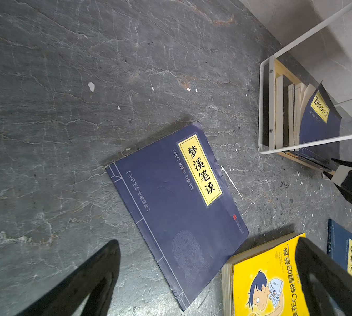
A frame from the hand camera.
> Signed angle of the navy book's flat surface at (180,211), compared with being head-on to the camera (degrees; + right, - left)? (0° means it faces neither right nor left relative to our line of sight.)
24
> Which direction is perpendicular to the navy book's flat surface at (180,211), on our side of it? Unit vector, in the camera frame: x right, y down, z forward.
(0.37, -0.11, -0.92)
